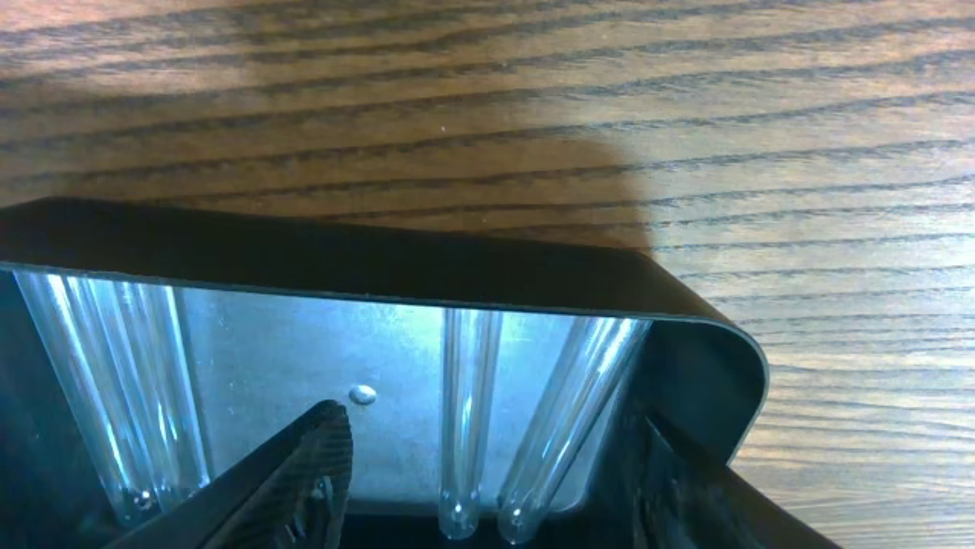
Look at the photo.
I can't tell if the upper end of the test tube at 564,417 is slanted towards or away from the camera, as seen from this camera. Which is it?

Towards

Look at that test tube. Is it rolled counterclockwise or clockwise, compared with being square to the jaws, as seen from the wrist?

Clockwise

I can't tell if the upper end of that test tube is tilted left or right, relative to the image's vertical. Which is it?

Right

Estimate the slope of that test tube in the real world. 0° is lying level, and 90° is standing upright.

0°

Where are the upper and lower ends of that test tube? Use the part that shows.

618,306 and 505,538

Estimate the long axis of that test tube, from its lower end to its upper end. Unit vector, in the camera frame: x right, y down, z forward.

x=0.28, y=-0.85, z=-0.45

